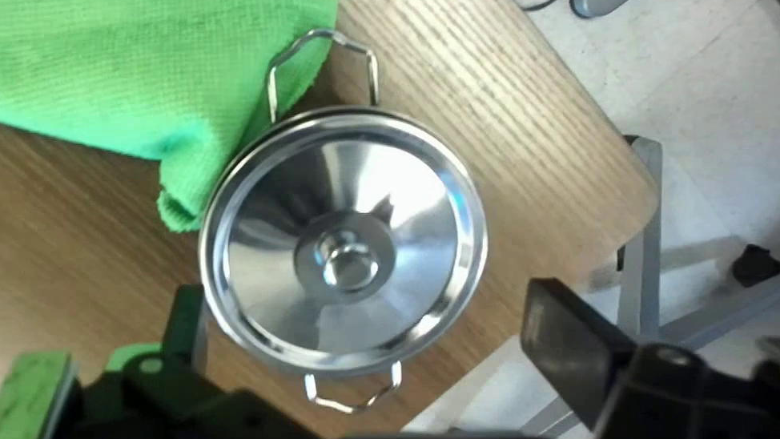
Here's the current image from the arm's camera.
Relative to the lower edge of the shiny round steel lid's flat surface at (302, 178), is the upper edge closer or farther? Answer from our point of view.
closer
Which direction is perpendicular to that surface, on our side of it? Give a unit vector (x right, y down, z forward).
[0.25, 0.30, -0.92]
